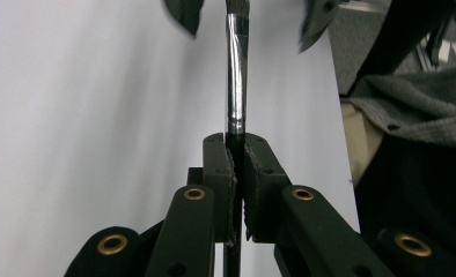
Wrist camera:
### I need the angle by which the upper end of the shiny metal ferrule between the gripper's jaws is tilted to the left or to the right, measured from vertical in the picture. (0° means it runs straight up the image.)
to the right by 3°

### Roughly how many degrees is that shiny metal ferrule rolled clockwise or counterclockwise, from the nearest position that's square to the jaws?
clockwise by 1°

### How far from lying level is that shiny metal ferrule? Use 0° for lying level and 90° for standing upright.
33°

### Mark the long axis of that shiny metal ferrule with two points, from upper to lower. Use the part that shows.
column 240, row 14 and column 235, row 133

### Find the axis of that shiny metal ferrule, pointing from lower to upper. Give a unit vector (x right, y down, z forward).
x=0.04, y=-0.98, z=-0.18

